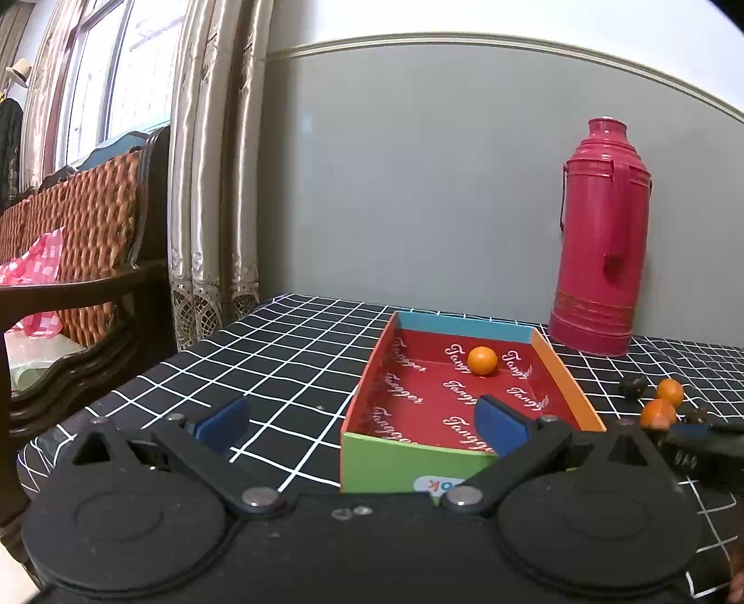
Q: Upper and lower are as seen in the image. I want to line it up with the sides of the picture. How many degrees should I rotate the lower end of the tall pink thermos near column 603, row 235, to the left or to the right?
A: turn it 5 degrees to the right
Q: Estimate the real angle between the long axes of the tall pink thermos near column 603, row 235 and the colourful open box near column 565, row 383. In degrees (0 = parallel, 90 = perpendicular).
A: 89 degrees
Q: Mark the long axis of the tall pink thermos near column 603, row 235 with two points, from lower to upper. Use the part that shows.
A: column 584, row 352 and column 603, row 116
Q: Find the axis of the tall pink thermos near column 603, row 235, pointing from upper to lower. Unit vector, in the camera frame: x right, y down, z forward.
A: (-0.02, 0.97, 0.26)
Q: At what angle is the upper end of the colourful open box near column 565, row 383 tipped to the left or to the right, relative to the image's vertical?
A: 32 degrees to the left
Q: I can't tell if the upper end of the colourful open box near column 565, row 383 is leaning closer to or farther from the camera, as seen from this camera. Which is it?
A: farther from the camera
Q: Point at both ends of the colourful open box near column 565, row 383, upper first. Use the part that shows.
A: column 531, row 331 and column 595, row 436
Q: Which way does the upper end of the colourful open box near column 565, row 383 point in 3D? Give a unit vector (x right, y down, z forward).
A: (0.19, -0.26, 0.95)
